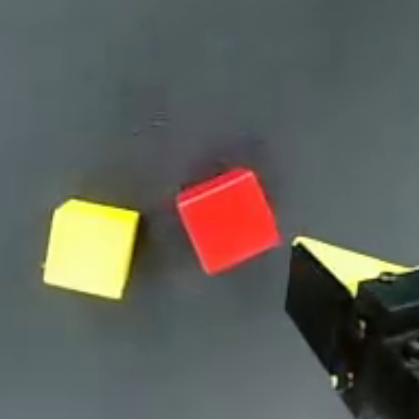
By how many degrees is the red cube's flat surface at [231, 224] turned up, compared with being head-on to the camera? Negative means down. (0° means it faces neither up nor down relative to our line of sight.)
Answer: -9
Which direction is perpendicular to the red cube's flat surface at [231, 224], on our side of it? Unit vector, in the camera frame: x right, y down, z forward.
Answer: x=0.07, y=0.12, z=-0.99
